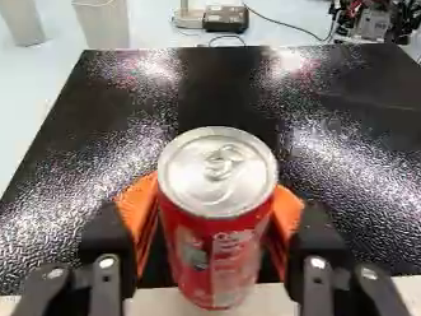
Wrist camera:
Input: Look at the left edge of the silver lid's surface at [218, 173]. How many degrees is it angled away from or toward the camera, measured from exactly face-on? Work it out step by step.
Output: Normal (right, down, forward): [0.00, -0.65, -0.76]
Result: Toward by 1°.
